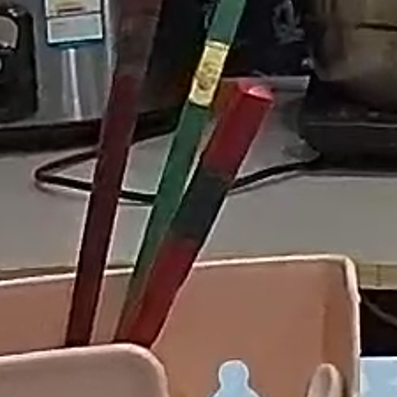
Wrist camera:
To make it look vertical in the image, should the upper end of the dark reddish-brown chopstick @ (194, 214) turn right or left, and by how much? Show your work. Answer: Ends: upper (257, 82); lower (133, 347)
Result: Turn it left by 25°.
